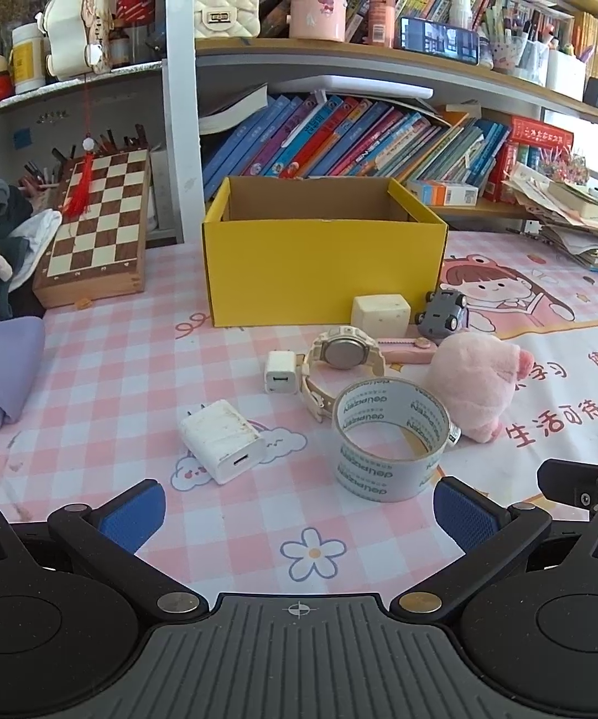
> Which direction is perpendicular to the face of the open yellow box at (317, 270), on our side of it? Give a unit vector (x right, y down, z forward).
x=0.05, y=0.61, z=-0.79
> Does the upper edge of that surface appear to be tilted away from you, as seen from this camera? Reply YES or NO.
NO
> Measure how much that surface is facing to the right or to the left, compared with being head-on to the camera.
5° right
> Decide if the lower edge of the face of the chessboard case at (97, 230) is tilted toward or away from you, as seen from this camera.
Toward
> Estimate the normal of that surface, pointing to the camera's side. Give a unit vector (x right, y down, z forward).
x=0.11, y=-0.46, z=-0.88
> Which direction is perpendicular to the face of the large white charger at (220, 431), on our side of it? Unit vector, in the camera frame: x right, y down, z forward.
x=0.00, y=-0.77, z=-0.64
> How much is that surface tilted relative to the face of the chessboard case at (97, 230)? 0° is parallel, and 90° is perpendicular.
24°
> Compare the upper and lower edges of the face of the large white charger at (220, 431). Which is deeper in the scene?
Upper
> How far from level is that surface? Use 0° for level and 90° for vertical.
2°
